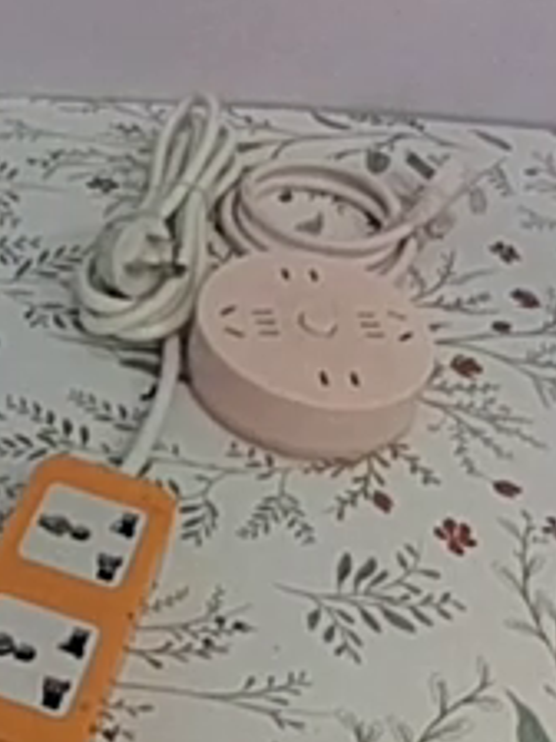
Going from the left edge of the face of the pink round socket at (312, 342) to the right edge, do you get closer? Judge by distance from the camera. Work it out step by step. Normal (right, down, forward): x=0.21, y=-0.72, z=-0.66
Result: nope
